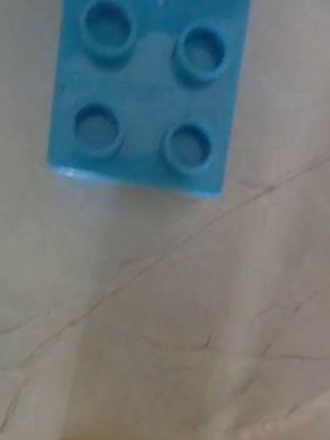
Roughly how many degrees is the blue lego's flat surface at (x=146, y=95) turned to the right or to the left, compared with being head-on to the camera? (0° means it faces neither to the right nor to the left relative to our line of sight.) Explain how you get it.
Normal (right, down, forward): (0.07, 0.00, -1.00)
Result: 2 deg right
